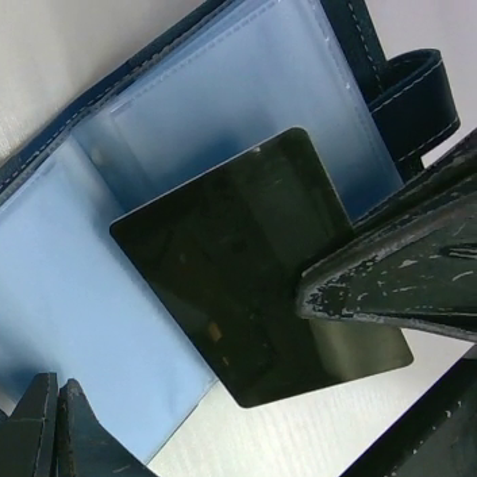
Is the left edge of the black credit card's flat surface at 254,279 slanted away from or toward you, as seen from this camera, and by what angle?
5 deg toward me
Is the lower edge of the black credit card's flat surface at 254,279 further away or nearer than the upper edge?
further away
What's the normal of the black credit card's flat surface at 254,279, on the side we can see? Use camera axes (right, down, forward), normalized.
(0.06, 0.43, -0.90)
